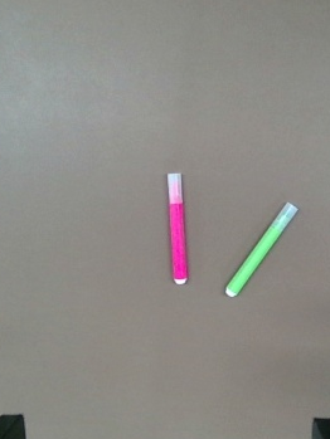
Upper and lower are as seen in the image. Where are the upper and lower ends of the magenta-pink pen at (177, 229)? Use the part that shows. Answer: (173, 173) and (180, 283)
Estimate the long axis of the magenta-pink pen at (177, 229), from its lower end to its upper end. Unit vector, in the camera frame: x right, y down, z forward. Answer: x=-0.06, y=-1.00, z=-0.02
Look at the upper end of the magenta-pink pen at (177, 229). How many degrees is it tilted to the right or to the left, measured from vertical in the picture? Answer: 4° left
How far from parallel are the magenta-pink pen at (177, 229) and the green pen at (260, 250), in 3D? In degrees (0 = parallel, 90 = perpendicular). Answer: 38°
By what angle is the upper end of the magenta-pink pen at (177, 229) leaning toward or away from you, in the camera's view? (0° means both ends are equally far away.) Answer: 2° toward
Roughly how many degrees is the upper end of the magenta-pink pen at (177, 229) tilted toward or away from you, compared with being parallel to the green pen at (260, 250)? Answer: 5° away
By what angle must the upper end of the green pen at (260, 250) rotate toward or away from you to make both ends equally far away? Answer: turn it 4° away from me
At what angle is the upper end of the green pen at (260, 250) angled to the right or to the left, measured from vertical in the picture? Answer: 36° right
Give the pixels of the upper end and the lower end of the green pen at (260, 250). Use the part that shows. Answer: (293, 205) and (228, 295)
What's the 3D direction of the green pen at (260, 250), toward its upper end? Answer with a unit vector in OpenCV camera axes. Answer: x=0.56, y=-0.82, z=-0.12
